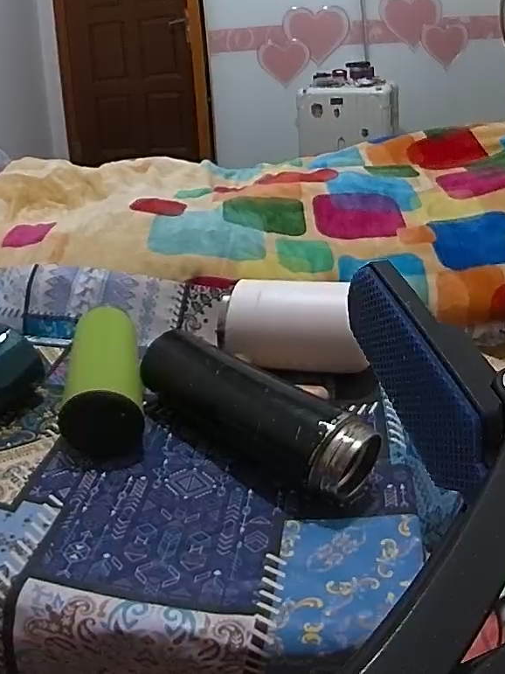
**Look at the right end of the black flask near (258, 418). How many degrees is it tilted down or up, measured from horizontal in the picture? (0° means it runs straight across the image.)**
Down by 33 deg

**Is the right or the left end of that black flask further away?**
Left

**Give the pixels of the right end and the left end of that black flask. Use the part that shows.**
(368, 484) and (150, 345)

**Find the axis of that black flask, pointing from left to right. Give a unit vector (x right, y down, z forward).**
x=0.71, y=0.40, z=-0.59

